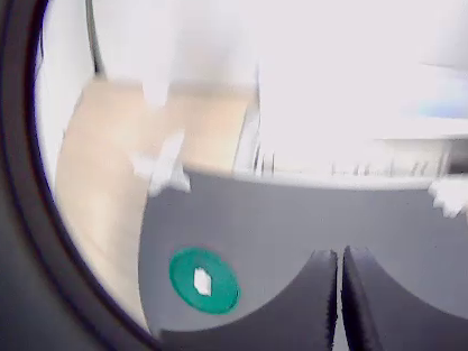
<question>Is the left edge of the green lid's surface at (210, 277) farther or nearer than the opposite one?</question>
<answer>Farther</answer>
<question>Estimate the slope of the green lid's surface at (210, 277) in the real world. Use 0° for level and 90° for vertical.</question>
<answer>1 degree</answer>
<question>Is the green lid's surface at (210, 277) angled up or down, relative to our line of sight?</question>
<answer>Up</answer>
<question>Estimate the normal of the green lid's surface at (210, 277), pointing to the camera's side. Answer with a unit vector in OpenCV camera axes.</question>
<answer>[-0.17, -0.54, -0.83]</answer>
